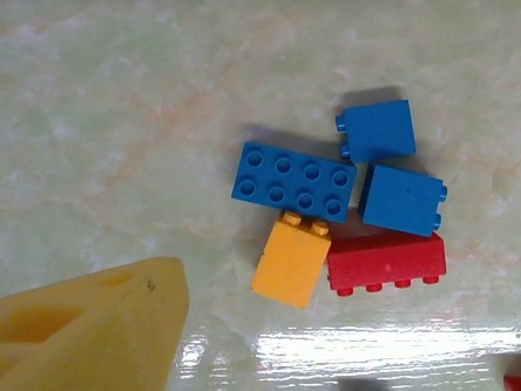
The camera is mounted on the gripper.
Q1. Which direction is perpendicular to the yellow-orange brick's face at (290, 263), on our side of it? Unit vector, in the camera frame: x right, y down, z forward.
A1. x=-0.14, y=0.14, z=-0.98

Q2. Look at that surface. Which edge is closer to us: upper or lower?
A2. Upper.

